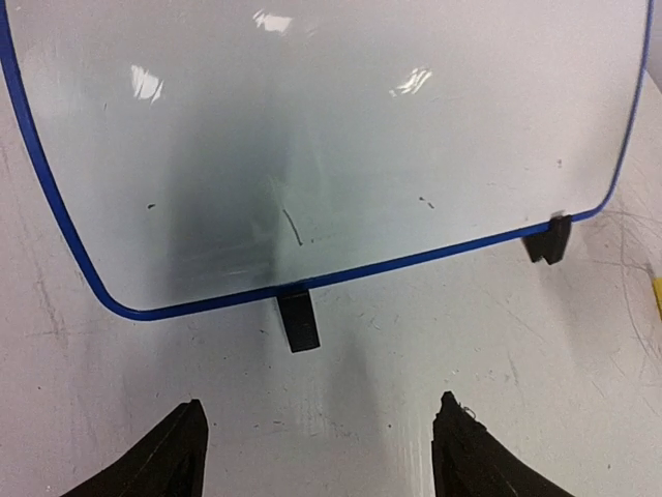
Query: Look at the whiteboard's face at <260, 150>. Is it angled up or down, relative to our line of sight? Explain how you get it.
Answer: Normal (right, down, forward): x=0.27, y=0.57, z=-0.77
Result: Down
